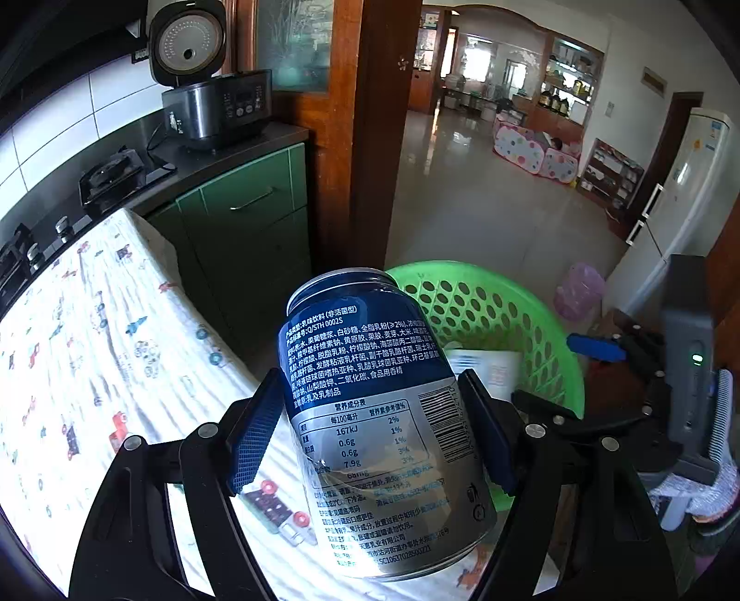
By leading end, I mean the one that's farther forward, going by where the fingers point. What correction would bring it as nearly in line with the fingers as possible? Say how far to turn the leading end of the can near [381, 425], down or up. Turn it down by 44 deg
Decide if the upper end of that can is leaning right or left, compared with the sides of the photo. Left
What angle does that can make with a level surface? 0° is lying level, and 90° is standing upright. 11 deg
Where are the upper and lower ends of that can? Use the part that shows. [347, 268] and [420, 576]
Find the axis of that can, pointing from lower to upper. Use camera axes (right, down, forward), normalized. x=-0.21, y=-0.84, z=0.50
